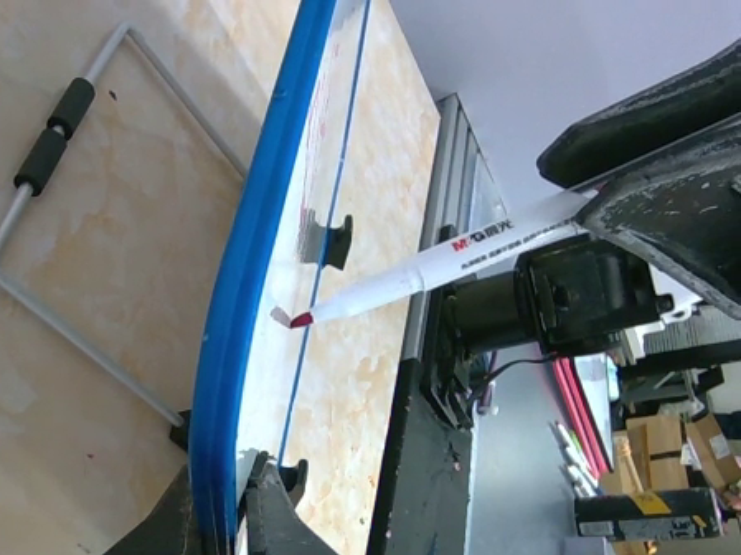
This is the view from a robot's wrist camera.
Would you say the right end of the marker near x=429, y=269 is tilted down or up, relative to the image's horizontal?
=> Up.
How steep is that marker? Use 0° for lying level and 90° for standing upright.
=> 69°.
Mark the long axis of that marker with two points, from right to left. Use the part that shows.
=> x=589, y=203 and x=291, y=327
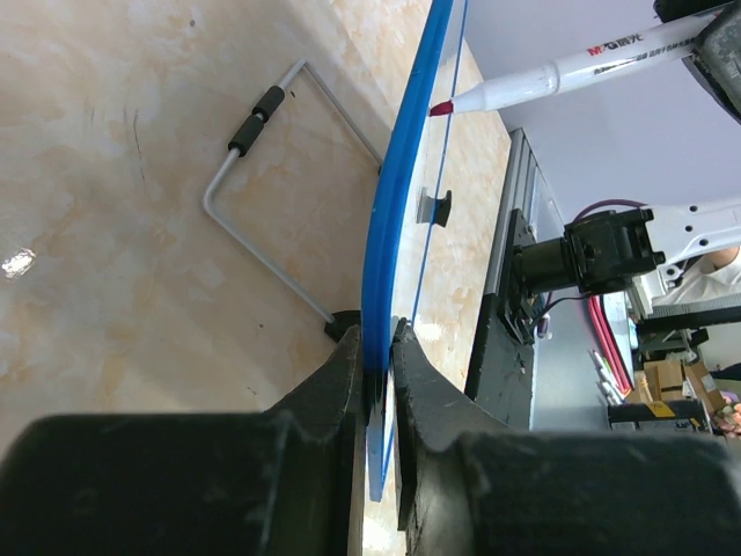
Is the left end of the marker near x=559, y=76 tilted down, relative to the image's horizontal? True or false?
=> True.
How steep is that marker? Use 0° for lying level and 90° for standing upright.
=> 61°.
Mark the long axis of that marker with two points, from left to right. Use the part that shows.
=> x=430, y=115 and x=729, y=22
